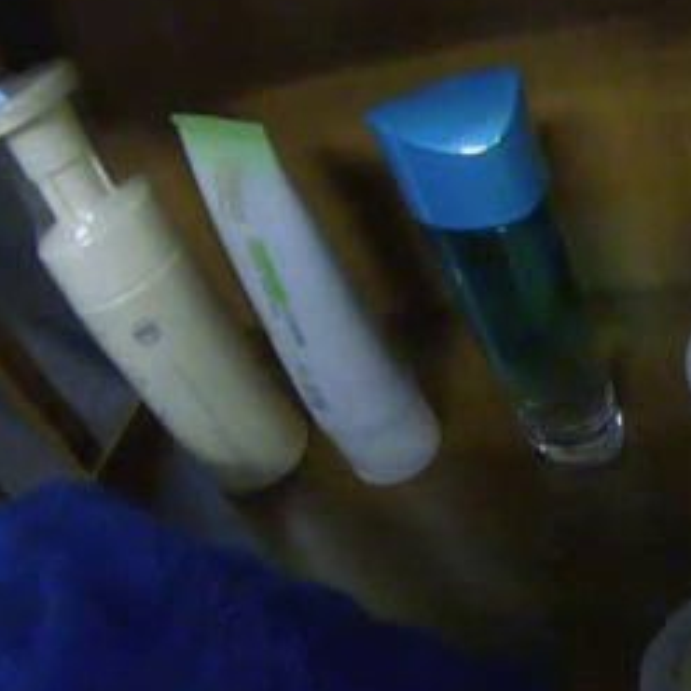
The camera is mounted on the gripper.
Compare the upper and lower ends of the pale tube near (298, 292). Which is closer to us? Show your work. Ends: upper (203, 103); lower (411, 476)
Axis, lower to upper (right, down, forward): x=-0.44, y=-0.81, z=-0.38
Result: the upper end
